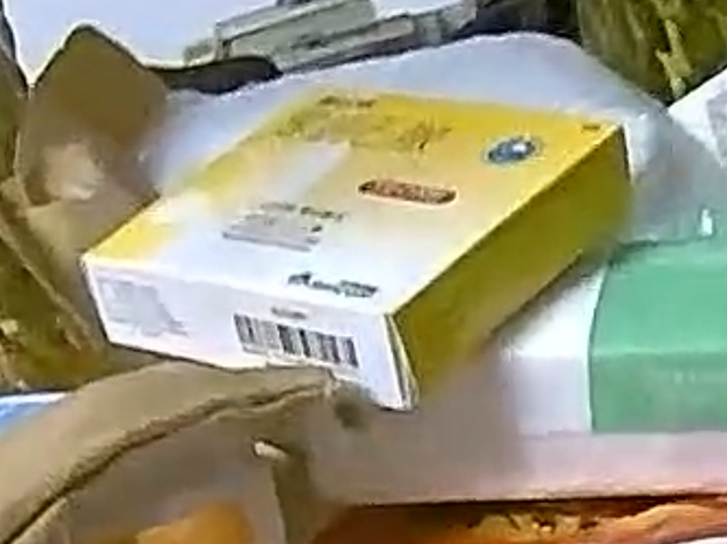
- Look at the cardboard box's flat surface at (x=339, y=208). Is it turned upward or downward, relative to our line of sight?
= up
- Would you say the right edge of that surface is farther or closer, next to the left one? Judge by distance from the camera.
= closer
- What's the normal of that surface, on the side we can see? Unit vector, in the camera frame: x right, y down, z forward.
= [-0.23, -0.84, -0.49]
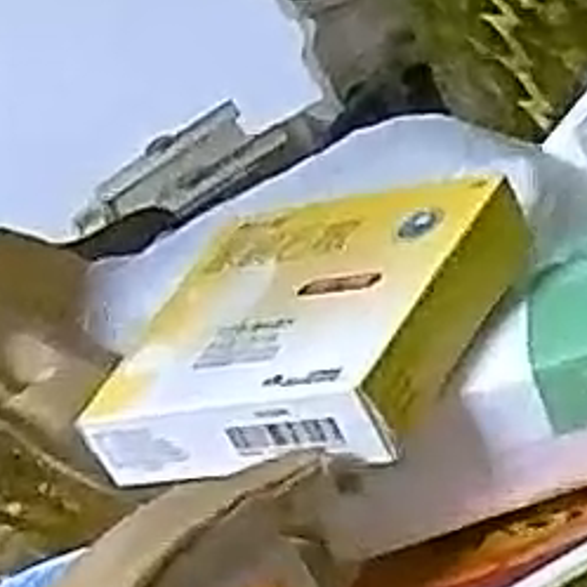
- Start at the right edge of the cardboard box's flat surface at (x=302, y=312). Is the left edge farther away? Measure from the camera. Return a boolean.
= true
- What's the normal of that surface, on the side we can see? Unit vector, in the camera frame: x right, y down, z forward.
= [-0.45, -0.77, -0.45]
